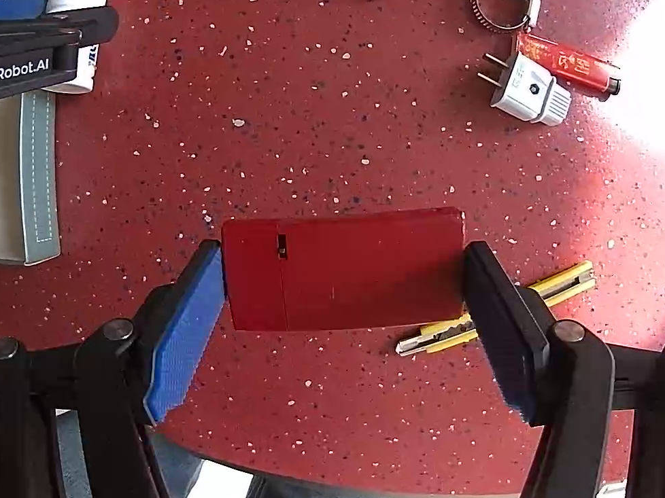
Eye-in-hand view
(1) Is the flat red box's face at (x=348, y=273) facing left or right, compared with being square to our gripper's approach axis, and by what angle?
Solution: right by 1°
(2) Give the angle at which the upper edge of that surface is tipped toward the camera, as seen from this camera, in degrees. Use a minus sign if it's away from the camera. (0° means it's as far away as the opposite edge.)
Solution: 19
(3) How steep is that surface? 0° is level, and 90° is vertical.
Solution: 5°
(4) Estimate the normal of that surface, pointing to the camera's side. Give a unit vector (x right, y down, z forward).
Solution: [-0.02, 0.27, -0.96]
